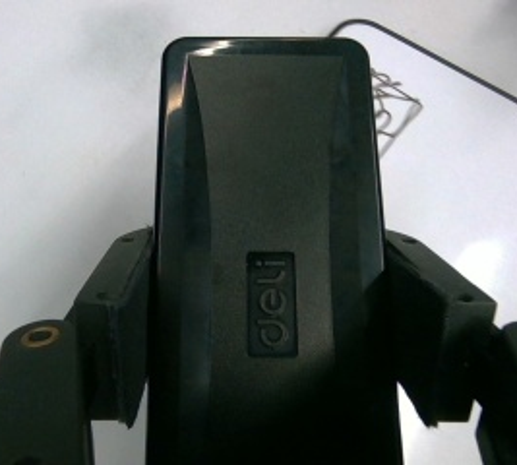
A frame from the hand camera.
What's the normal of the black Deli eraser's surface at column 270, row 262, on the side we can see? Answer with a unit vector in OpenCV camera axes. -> x=0.10, y=-0.20, z=-0.98
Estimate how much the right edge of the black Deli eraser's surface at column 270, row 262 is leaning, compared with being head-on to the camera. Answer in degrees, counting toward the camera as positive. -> -7
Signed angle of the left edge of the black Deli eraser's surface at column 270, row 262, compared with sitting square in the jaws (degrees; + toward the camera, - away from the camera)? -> 1
